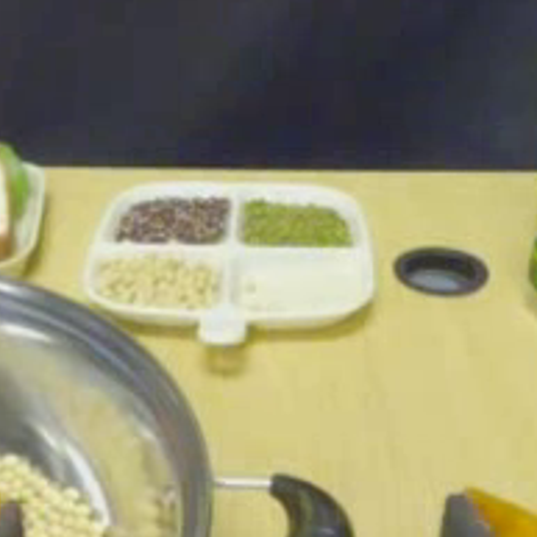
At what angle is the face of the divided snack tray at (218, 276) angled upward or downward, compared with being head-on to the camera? 56 degrees up.
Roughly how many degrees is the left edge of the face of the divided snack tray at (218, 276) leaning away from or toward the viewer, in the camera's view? 3 degrees away.
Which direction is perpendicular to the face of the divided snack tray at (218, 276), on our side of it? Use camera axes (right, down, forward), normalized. [0.00, -0.84, -0.55]
